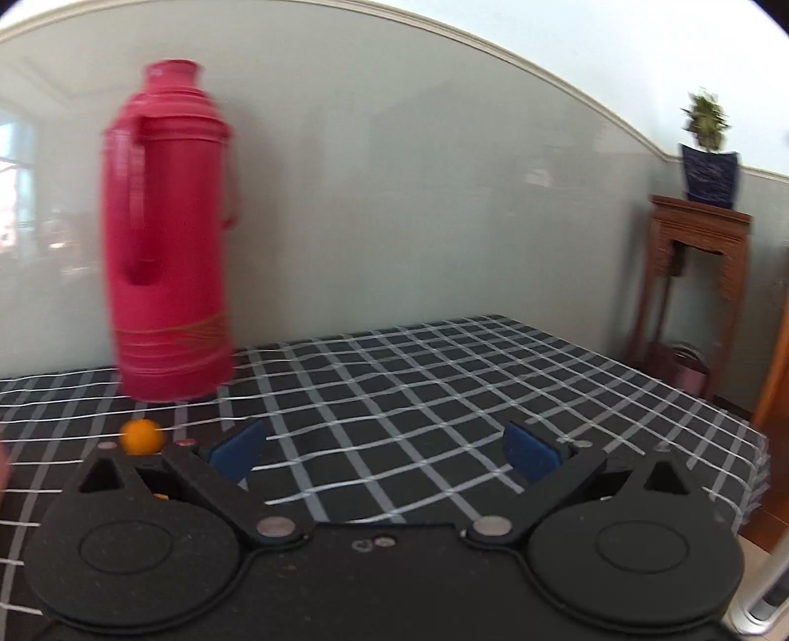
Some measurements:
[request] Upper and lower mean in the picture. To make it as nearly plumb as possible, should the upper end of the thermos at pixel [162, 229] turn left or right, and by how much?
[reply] Turn it 3° left
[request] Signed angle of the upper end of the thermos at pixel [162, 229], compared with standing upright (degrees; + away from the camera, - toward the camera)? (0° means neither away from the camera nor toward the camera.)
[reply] -2
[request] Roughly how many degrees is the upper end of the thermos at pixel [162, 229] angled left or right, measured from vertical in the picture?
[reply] 1° right
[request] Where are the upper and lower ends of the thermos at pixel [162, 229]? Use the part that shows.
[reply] [182, 59] and [175, 401]
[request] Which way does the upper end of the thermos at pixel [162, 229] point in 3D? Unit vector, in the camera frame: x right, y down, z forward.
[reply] [0.11, -0.95, -0.29]
